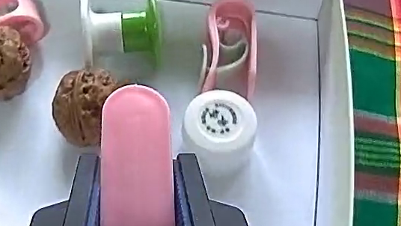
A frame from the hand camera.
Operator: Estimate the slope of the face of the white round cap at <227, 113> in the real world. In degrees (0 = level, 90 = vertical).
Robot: 2°
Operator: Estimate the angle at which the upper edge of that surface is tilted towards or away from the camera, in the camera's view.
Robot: 30° away from the camera
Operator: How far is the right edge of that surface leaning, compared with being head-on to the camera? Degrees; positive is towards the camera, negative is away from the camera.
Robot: -7
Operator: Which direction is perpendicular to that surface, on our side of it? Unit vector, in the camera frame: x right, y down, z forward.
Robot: (0.05, -0.50, -0.86)
